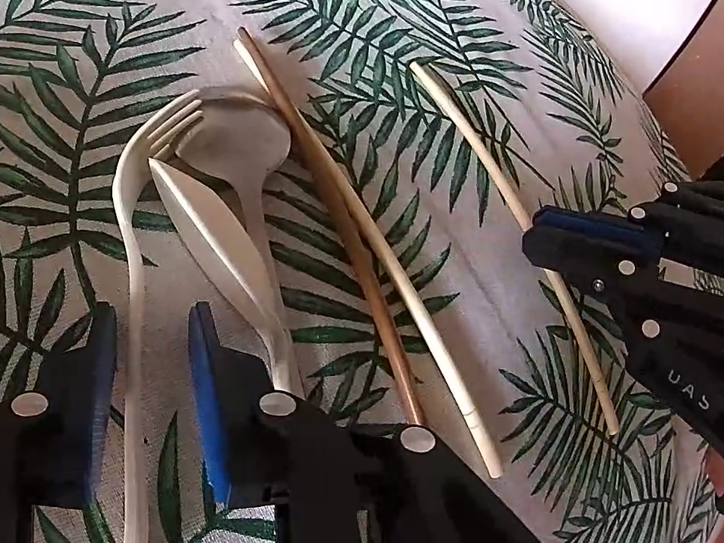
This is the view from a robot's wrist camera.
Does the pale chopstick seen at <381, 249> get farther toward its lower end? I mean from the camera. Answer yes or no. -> no
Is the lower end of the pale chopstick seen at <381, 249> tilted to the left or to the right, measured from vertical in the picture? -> right
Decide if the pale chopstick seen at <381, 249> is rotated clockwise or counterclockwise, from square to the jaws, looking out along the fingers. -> CCW
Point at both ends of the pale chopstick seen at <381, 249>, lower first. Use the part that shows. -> <497, 477> and <230, 37>
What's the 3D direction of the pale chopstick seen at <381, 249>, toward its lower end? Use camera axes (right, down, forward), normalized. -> x=0.53, y=0.85, z=-0.09
